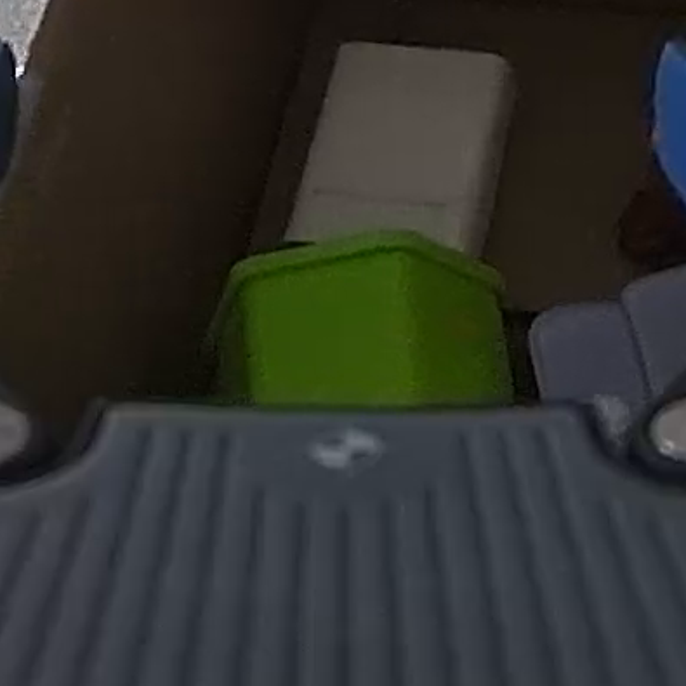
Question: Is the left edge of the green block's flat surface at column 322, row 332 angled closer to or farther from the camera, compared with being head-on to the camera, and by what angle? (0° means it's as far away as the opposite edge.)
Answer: 15 degrees farther from the camera

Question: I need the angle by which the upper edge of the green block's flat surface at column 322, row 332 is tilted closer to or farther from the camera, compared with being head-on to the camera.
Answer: 23 degrees farther from the camera

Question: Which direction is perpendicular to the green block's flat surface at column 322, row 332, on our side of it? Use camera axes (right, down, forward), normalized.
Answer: (-0.22, -0.38, -0.90)

